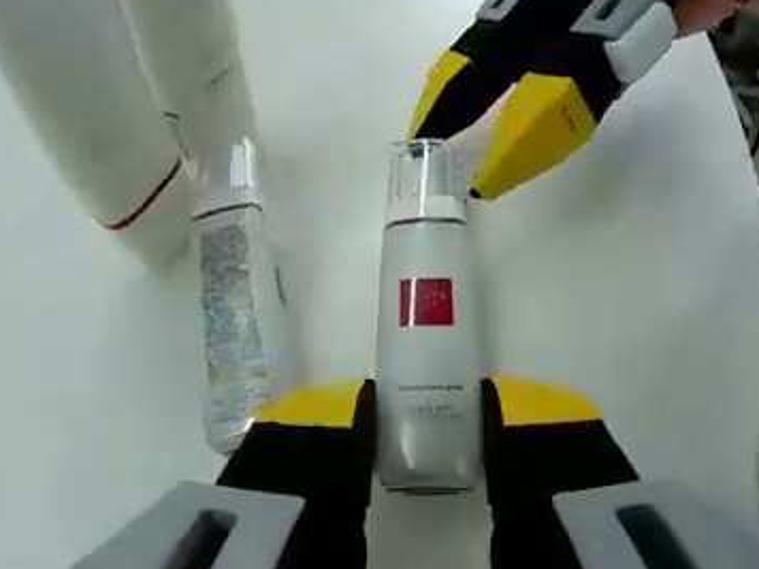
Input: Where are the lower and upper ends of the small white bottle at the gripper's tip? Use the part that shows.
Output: (431, 491) and (425, 139)
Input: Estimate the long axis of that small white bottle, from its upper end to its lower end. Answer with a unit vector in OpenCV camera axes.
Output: x=-0.05, y=0.85, z=-0.52
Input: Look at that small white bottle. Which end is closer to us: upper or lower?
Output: lower
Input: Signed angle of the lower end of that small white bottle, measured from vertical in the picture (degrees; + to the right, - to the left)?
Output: 1
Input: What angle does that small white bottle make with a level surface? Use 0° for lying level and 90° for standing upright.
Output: 1°
